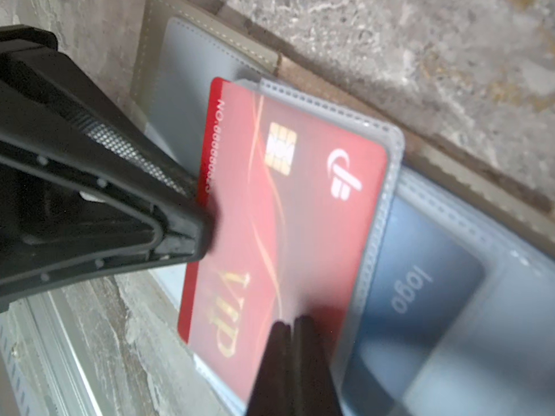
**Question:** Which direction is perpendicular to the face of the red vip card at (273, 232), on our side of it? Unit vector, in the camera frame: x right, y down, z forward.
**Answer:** x=-0.62, y=0.26, z=-0.74

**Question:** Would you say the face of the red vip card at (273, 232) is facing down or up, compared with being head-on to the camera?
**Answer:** Down

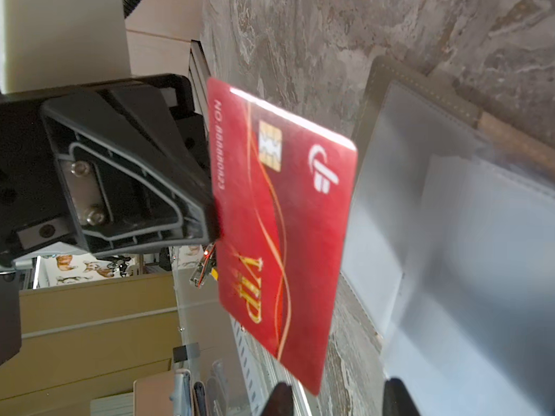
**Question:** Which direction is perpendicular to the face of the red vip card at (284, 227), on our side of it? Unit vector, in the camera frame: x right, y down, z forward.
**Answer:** x=-0.73, y=0.34, z=-0.60

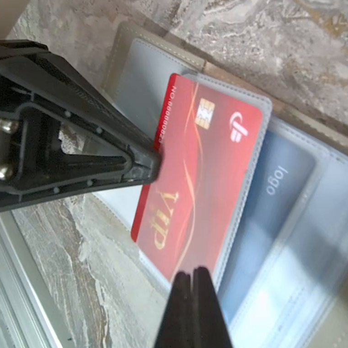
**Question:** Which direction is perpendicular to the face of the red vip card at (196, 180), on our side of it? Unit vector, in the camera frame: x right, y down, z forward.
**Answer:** x=-0.67, y=0.12, z=-0.74

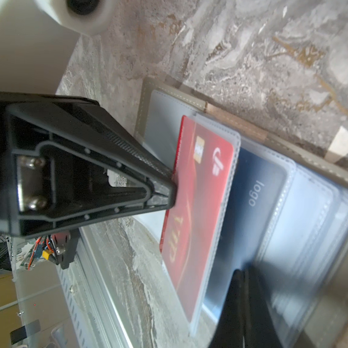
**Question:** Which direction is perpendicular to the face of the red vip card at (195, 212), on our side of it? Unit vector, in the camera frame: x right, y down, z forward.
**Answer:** x=-0.92, y=-0.03, z=-0.39

